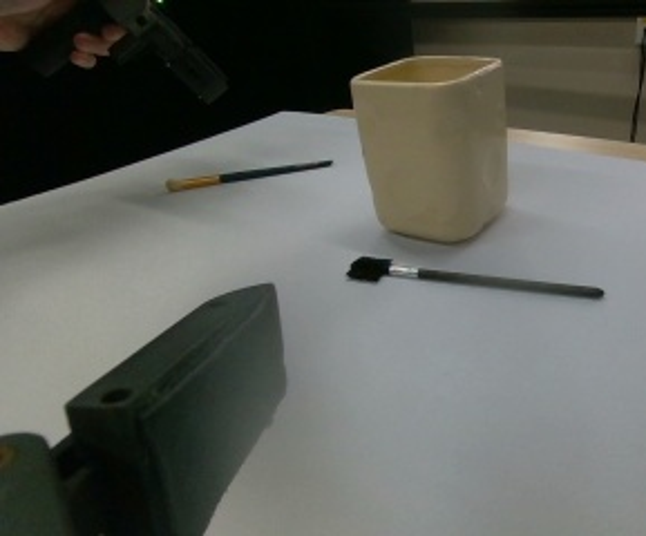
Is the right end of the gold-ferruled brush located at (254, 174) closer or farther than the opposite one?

Closer.

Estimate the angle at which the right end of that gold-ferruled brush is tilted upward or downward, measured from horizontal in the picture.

Upward by 9 degrees.

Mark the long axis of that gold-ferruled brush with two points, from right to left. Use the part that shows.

(332, 162) and (167, 187)

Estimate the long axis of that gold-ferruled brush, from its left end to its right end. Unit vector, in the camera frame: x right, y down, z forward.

[0.98, -0.20, -0.07]

